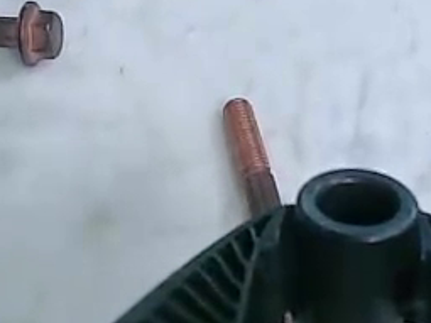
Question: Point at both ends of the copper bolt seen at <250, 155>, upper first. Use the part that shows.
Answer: <232, 99> and <268, 212>

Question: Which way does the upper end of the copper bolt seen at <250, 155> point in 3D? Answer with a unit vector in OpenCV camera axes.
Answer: x=-0.24, y=-0.83, z=0.51

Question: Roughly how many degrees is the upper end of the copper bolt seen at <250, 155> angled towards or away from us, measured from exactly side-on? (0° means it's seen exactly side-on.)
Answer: away from us by 30 deg

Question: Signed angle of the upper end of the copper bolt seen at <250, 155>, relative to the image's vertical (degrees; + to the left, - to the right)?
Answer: 18

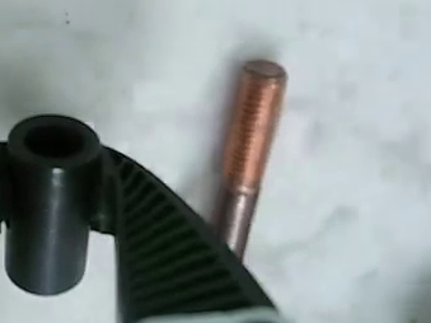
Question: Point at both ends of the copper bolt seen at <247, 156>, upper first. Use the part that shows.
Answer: <268, 61> and <226, 253>

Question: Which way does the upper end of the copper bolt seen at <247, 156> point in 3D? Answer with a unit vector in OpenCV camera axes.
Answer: x=0.17, y=-0.83, z=-0.53

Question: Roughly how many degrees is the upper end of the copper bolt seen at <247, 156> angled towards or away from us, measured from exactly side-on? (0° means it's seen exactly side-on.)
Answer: towards us by 32 deg

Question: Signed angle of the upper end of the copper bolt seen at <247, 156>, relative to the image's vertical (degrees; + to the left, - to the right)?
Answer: -12

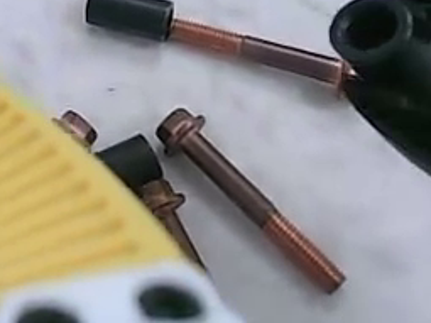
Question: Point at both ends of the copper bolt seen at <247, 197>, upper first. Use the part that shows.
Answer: <167, 116> and <337, 288>

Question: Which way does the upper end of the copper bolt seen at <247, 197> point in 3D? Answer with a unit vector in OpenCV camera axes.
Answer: x=-0.68, y=-0.71, z=0.17

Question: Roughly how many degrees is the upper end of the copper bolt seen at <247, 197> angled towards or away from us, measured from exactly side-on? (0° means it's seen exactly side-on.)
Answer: away from us by 7 deg

